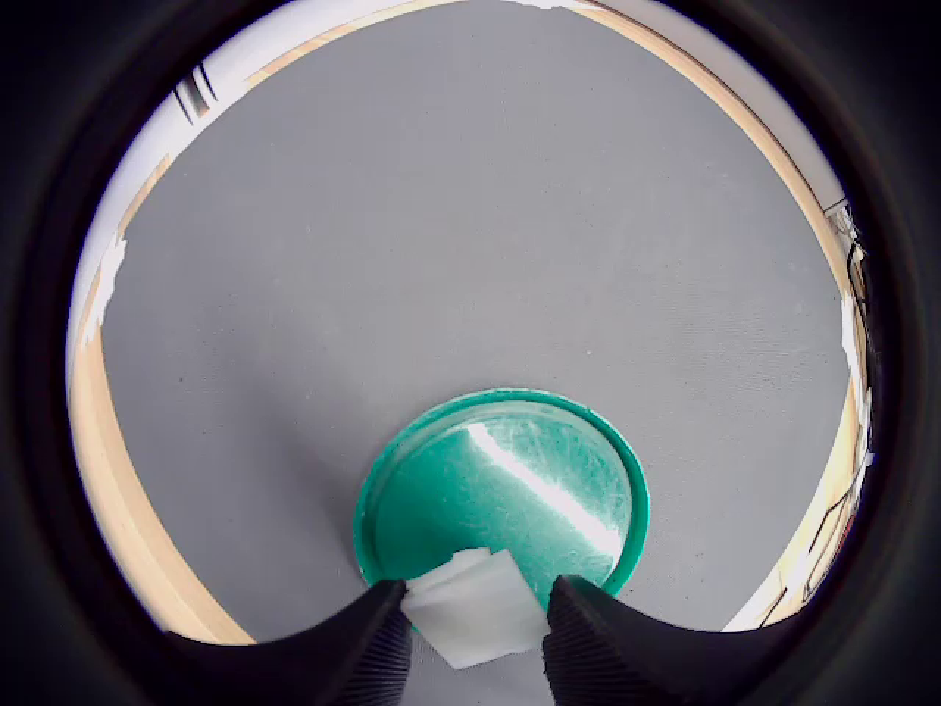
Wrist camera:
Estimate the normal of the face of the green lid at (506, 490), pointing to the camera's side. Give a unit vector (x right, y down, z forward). x=0.04, y=-0.13, z=-0.99
